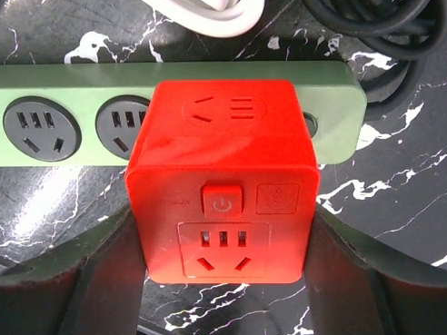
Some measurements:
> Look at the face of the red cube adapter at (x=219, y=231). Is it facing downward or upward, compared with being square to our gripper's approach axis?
Up
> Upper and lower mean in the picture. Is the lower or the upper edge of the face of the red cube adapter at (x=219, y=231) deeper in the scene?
Lower
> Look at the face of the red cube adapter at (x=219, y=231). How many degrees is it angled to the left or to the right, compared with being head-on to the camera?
1 degree left
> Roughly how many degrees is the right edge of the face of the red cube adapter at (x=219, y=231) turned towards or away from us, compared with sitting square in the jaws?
0 degrees
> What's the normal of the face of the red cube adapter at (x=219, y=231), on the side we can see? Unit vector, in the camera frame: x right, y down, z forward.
[-0.01, 0.60, -0.80]
